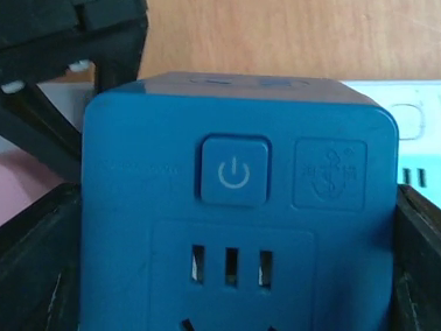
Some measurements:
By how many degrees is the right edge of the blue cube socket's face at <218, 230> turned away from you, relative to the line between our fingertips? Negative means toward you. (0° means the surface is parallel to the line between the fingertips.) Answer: -2
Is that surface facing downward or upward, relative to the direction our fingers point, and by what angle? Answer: Upward by 26°
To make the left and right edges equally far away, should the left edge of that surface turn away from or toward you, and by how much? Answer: Turn it toward me by 5°
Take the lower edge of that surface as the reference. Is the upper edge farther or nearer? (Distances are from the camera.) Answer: Nearer
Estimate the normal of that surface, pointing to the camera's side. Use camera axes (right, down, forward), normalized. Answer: (-0.07, 0.25, -0.97)
